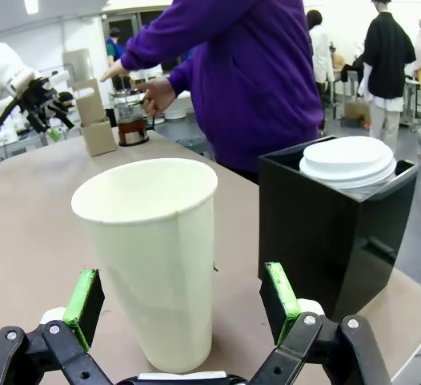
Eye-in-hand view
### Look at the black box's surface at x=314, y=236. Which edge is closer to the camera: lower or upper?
upper

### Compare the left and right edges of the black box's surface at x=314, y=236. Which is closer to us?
right

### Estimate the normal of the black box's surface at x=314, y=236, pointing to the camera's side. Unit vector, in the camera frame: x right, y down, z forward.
x=-0.85, y=0.31, z=-0.42

